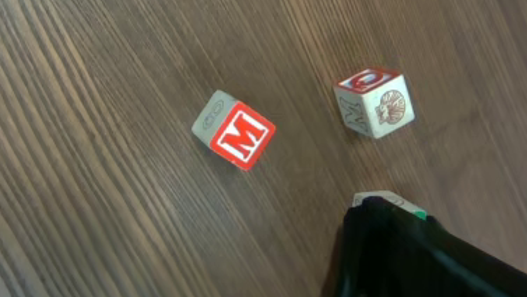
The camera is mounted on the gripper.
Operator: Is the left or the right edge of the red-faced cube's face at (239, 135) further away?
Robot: the right edge
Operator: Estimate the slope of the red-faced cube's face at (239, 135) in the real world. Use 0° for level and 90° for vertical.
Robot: 1 deg
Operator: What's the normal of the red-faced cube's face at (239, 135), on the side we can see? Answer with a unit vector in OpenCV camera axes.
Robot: [0.43, 0.32, -0.85]
